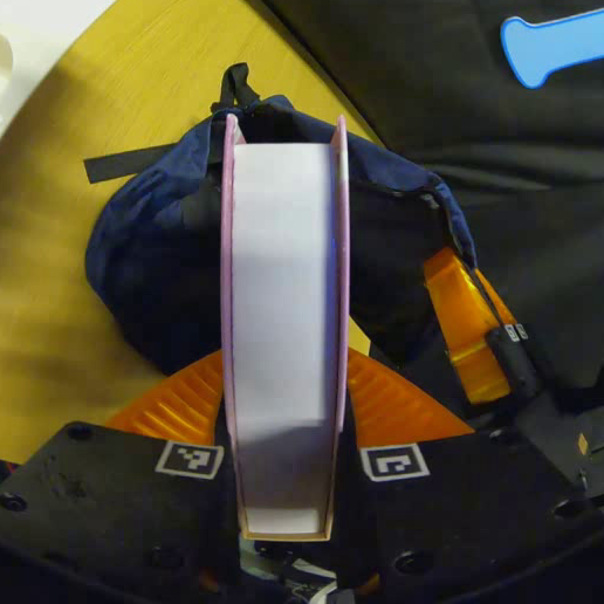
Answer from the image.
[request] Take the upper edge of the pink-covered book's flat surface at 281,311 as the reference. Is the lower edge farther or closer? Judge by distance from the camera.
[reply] Farther.
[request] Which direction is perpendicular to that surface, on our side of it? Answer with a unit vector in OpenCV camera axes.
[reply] [0.02, 0.11, -0.99]
